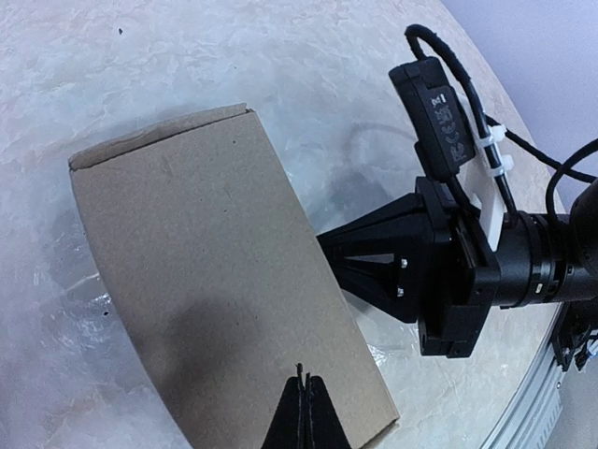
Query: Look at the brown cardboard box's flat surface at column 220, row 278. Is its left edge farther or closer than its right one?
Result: closer
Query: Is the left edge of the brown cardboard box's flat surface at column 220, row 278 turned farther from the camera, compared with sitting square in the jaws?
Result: no
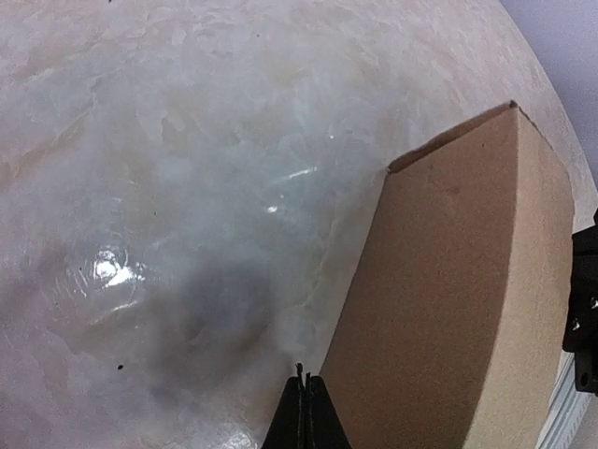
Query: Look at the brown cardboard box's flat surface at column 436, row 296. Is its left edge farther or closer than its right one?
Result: farther
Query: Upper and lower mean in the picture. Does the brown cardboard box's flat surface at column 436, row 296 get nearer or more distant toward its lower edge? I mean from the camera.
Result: nearer
